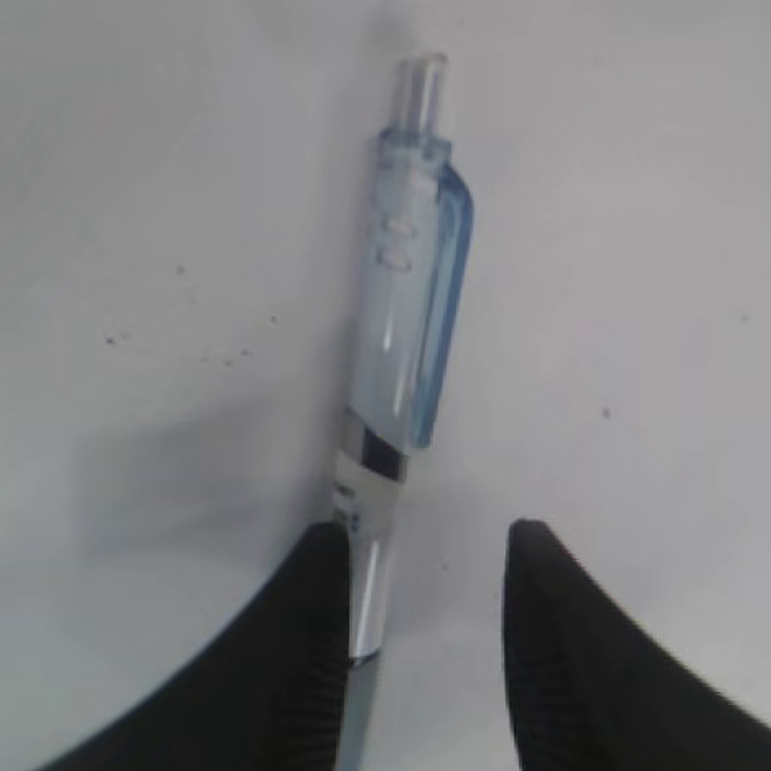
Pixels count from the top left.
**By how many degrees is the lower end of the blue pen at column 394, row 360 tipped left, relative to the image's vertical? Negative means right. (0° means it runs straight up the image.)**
8

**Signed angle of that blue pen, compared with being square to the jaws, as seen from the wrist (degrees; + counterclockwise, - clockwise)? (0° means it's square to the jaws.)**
-8

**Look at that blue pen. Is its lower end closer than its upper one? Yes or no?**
no

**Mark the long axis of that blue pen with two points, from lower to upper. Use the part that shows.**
column 352, row 664 and column 436, row 54

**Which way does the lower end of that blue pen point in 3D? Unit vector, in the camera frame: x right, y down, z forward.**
(-0.13, 0.96, 0.24)

